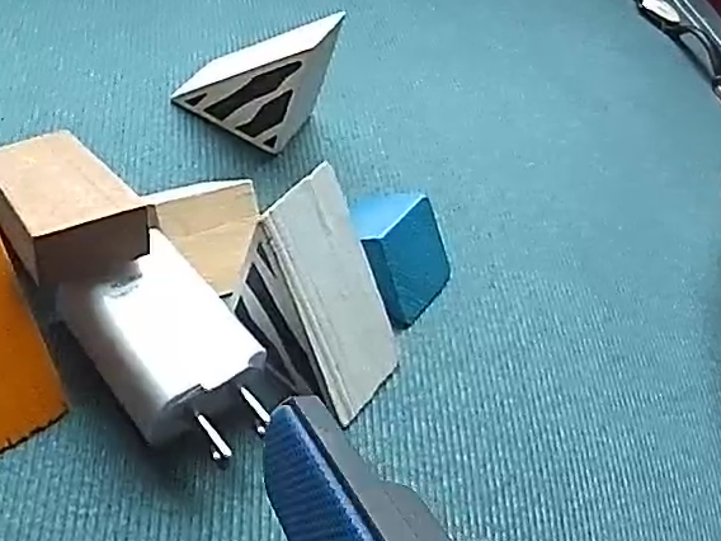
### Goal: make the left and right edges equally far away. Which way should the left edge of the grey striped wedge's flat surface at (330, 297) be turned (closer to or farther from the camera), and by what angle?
Turn it farther from the camera by 51 deg.

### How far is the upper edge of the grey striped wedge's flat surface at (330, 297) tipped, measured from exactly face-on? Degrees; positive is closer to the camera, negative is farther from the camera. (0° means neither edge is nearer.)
-2

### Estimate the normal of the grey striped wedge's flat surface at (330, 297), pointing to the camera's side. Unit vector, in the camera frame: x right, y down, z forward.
[0.80, -0.05, -0.60]

